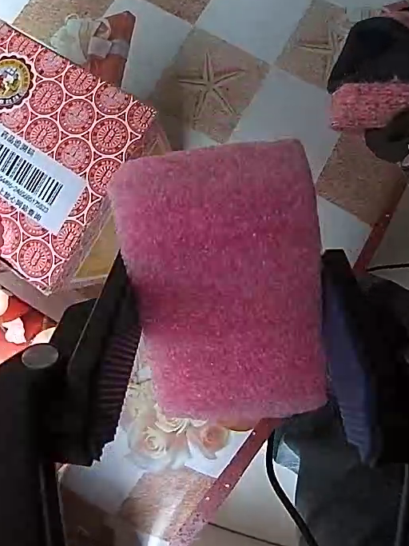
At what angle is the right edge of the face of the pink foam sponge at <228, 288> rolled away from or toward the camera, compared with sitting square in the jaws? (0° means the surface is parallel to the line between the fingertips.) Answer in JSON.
{"direction": "away", "degrees": 3}
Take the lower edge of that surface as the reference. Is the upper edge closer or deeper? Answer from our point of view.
closer
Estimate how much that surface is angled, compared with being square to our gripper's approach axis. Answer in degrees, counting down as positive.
-3
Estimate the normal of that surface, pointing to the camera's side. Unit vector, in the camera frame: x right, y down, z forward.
x=0.01, y=0.46, z=-0.89
